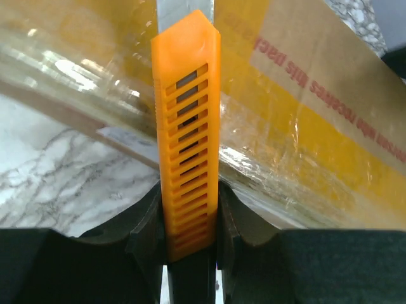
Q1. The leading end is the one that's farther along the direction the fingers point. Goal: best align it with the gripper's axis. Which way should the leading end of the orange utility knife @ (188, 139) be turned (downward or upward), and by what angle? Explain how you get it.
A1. Ends: upper (186, 9); lower (190, 262)
Axis, lower to upper (right, down, forward): x=0.01, y=-0.92, z=-0.38
Fingers: x=0.00, y=-0.76, z=0.65
Result: Turn it 63 deg down

